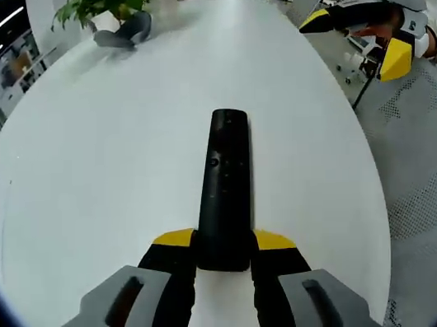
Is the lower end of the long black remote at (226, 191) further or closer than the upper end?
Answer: closer
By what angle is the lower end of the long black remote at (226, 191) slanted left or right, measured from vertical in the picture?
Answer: left by 4 degrees
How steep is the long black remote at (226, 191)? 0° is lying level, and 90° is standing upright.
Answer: 0 degrees
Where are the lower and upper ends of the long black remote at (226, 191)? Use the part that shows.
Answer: (221, 271) and (231, 110)
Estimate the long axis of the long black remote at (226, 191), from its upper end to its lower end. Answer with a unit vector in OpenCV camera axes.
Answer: x=-0.08, y=0.87, z=-0.48
